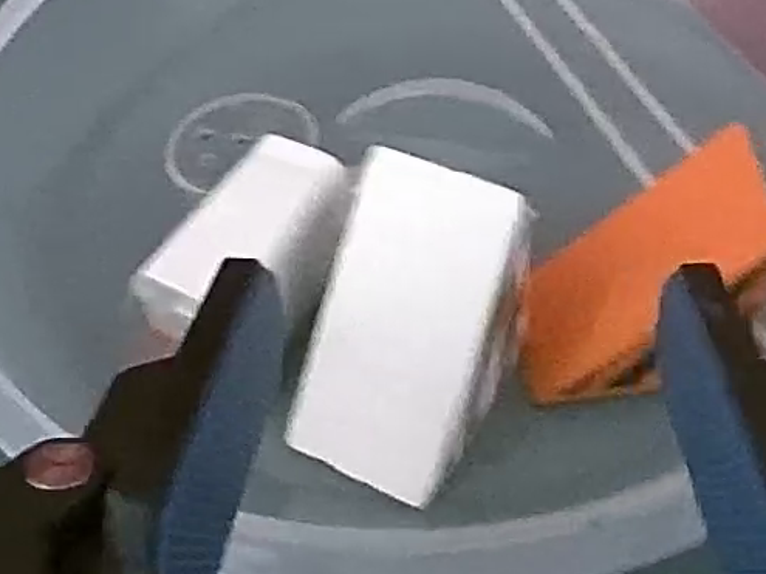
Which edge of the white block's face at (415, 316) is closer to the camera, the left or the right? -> right
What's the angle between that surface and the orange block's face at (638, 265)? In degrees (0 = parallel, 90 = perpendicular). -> 41 degrees
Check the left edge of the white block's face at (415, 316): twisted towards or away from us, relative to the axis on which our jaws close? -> away
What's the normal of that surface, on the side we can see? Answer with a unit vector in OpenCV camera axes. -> x=-0.31, y=0.04, z=-0.95
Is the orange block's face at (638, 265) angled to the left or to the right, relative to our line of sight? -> left
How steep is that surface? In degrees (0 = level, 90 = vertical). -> 44 degrees
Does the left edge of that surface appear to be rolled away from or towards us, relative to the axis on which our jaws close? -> away
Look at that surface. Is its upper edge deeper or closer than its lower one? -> deeper
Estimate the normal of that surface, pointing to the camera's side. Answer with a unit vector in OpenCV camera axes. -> x=-0.76, y=-0.34, z=-0.55
